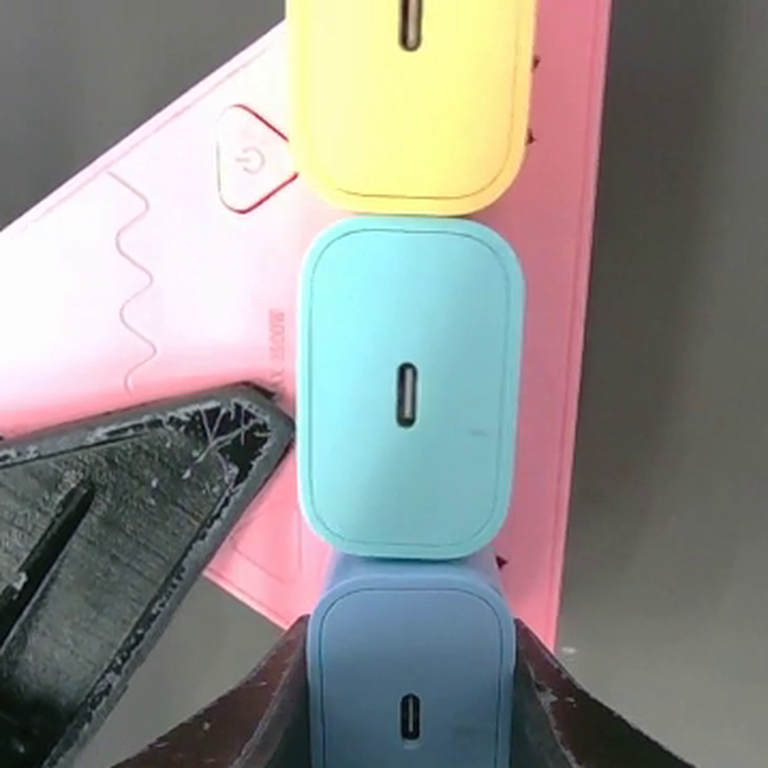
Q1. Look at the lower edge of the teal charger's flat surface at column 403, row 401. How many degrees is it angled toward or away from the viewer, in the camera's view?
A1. 9° away from the viewer

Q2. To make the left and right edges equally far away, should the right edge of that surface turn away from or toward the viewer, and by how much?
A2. turn it 4° away from the viewer

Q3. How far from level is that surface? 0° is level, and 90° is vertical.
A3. 27°

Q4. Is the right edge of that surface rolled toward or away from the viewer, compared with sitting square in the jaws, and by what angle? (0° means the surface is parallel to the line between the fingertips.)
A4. 2° toward the viewer

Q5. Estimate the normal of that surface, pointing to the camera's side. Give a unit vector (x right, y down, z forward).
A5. [-0.08, 0.13, -0.99]

